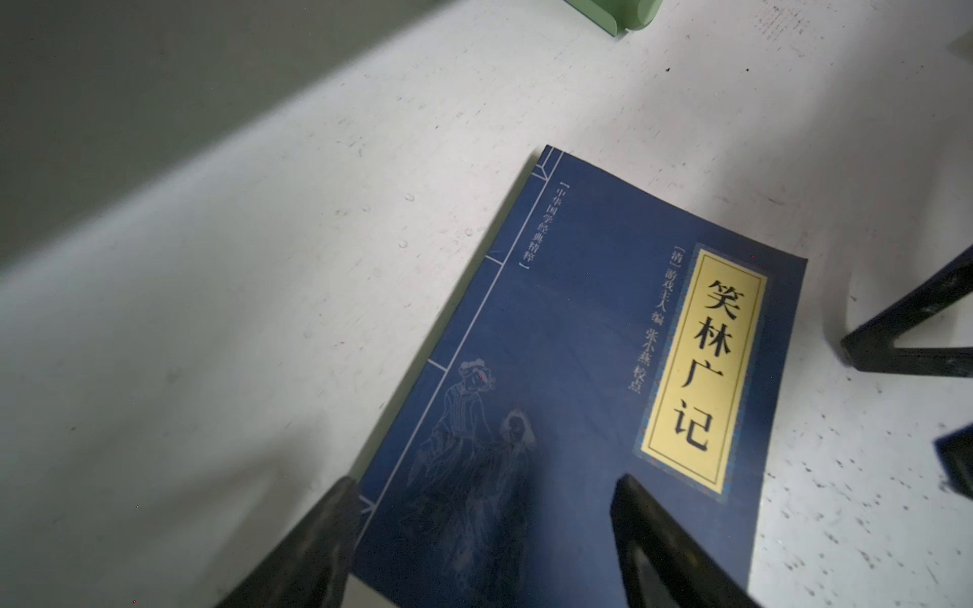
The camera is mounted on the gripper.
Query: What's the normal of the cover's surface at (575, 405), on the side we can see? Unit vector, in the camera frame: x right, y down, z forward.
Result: x=0.07, y=-0.33, z=-0.94
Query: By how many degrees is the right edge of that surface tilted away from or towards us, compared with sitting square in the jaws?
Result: away by 4°
